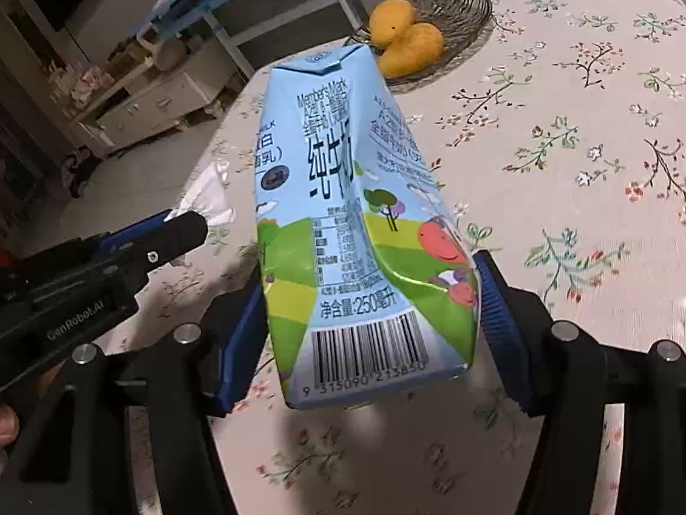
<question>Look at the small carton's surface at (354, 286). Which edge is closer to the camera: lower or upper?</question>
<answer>Lower</answer>
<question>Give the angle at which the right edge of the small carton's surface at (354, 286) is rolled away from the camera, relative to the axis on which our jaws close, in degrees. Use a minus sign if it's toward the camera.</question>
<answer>-7</answer>
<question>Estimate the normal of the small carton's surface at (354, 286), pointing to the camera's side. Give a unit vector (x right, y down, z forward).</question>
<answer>[-0.20, -0.33, -0.92]</answer>
